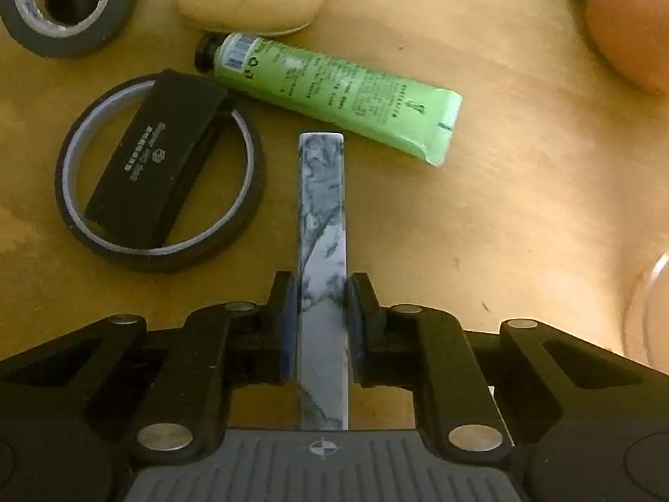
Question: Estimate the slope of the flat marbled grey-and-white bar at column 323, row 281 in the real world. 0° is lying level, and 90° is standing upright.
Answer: 6°

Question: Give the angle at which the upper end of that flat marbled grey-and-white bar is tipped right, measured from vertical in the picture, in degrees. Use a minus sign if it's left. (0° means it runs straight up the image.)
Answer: 0

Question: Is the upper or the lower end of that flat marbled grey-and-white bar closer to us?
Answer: the lower end

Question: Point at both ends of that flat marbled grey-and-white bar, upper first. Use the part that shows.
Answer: column 324, row 132 and column 322, row 430

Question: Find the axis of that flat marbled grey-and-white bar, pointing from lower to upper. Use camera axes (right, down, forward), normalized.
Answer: [0.00, -0.91, 0.41]

